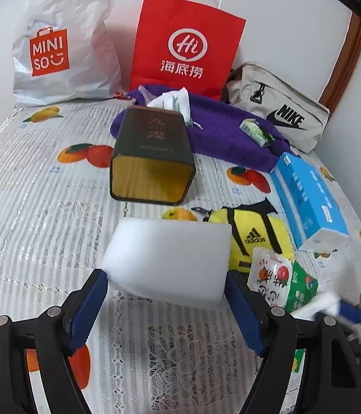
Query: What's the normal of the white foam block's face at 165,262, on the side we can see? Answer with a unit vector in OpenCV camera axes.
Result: (-0.08, -0.55, -0.83)
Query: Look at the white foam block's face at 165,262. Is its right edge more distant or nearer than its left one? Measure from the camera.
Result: Nearer.
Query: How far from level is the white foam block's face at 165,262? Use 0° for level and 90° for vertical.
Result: 21°.
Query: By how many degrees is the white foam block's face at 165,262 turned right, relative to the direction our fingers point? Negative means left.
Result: -13
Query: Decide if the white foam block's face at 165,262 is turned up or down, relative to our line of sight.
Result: Up.
